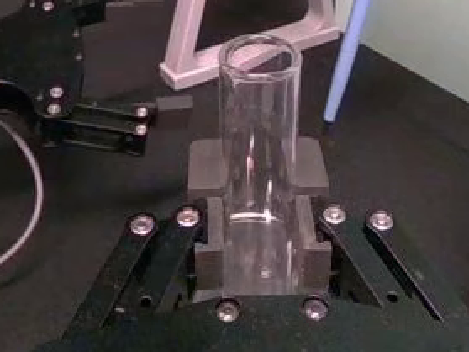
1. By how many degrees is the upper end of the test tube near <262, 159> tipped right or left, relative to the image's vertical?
0°
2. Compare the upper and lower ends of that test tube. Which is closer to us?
The upper end
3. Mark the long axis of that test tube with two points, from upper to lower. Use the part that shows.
<262, 34> and <261, 296>
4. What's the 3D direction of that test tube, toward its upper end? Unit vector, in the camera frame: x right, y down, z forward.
[0.00, -0.85, -0.53]
